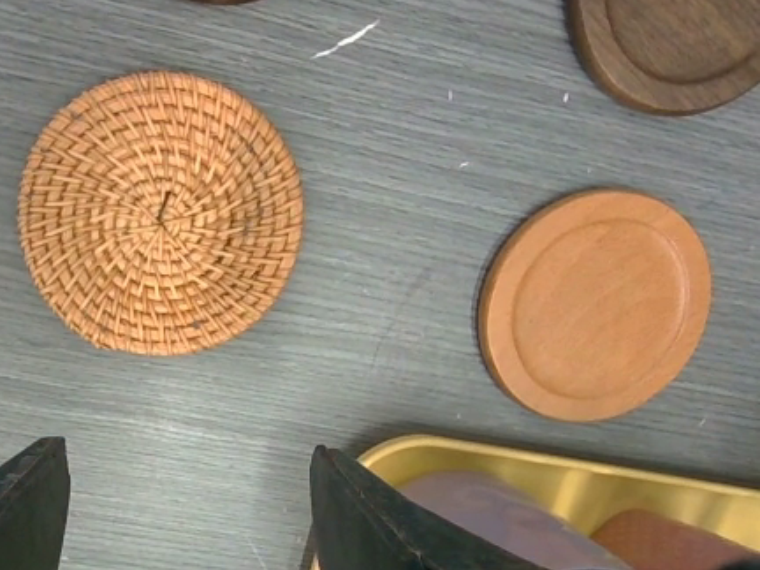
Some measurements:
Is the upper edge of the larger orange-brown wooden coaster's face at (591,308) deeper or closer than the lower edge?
Closer.
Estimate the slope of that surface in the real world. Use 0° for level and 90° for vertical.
0 degrees.
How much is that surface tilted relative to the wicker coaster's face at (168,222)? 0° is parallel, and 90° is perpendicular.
1 degree.
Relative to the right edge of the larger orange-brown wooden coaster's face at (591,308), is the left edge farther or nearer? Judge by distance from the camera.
Nearer.
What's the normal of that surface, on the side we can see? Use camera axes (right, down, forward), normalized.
[0.32, 0.14, -0.94]
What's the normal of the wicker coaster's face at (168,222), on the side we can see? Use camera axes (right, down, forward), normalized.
[0.30, 0.14, -0.94]
